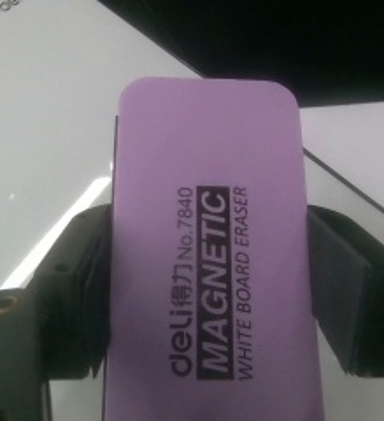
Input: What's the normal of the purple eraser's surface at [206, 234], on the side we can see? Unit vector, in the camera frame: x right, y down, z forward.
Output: (0.07, -0.17, -0.98)
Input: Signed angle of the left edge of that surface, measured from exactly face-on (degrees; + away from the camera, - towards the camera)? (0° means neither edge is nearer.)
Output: -6
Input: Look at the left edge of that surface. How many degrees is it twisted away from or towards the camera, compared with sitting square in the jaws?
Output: 1° towards the camera
